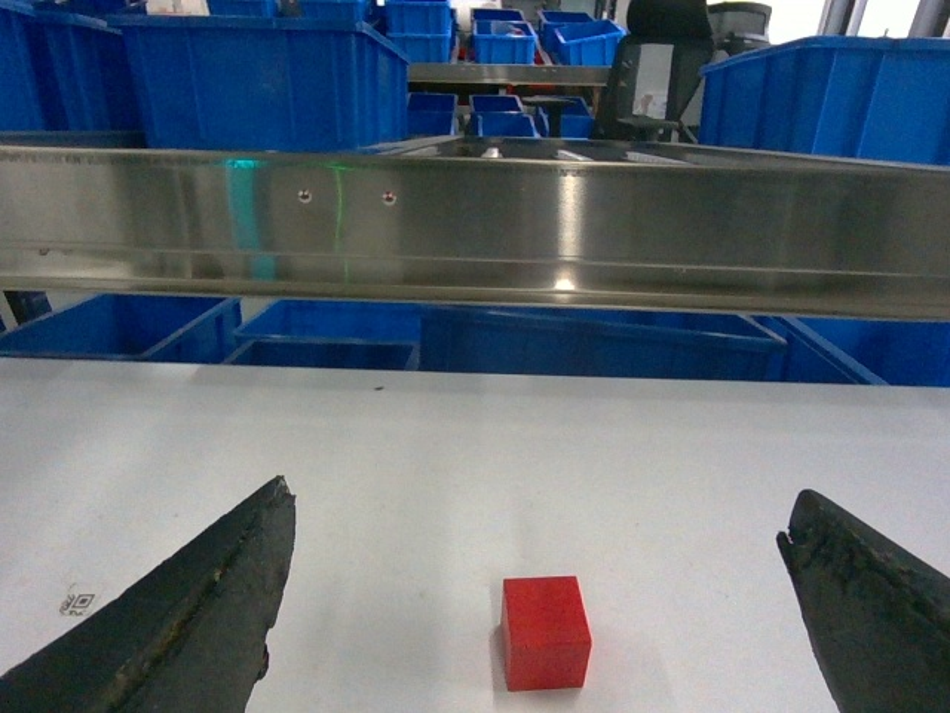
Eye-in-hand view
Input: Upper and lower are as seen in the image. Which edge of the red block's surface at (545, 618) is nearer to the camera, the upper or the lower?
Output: the lower edge
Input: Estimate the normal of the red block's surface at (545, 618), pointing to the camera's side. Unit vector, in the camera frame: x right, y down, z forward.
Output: (-0.05, -0.85, -0.52)
